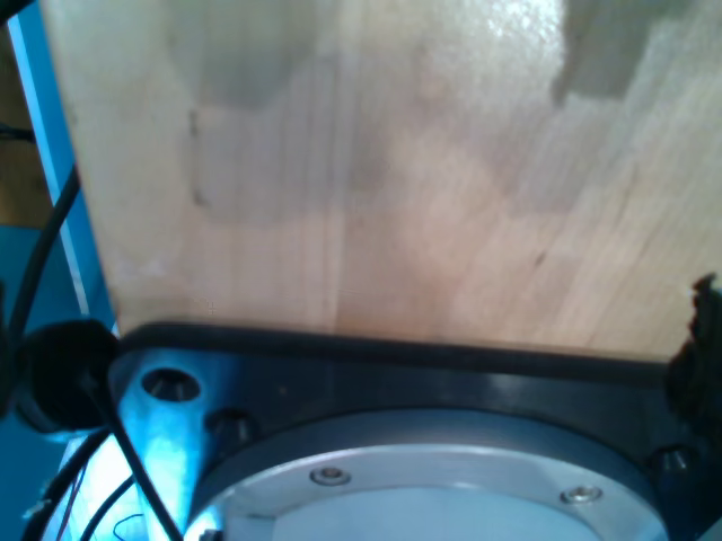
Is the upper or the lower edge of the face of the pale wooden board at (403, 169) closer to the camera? The upper edge
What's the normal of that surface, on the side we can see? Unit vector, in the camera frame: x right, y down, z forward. (-0.03, 0.68, -0.73)
